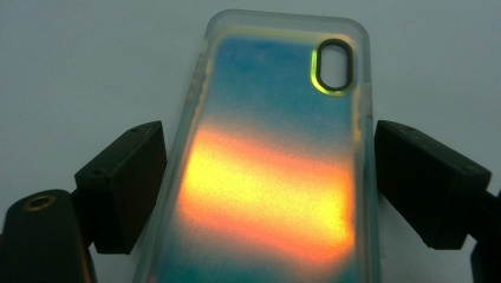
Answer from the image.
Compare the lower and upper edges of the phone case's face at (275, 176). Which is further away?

Upper

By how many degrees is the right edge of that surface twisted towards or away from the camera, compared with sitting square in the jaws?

Towards by 1 deg

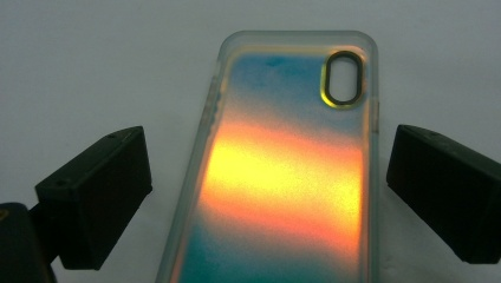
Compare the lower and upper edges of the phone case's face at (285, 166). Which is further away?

Upper

